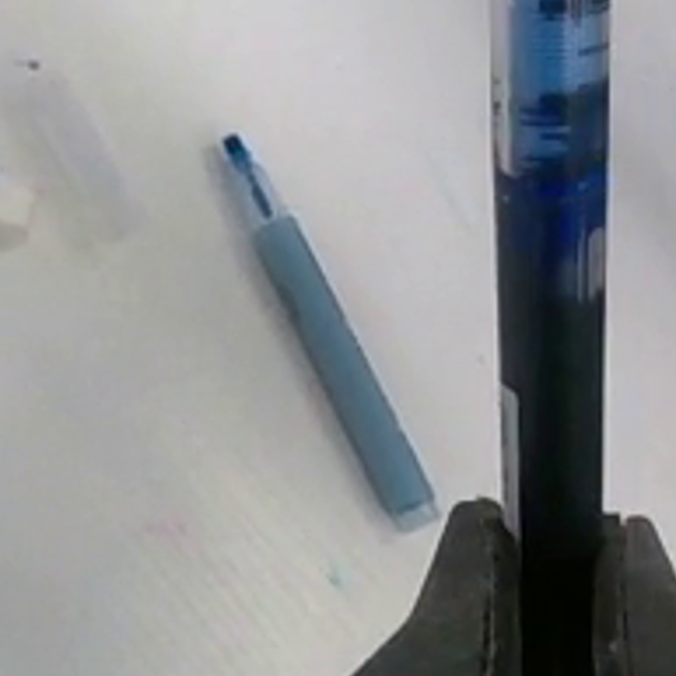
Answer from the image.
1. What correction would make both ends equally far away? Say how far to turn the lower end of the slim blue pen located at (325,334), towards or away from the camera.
Turn it 14 degrees away from the camera
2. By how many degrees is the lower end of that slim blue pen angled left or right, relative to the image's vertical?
26 degrees right
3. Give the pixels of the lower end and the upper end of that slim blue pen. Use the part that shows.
(420,526) and (227,137)
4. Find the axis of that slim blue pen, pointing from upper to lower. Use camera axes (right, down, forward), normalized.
x=0.43, y=0.87, z=-0.23
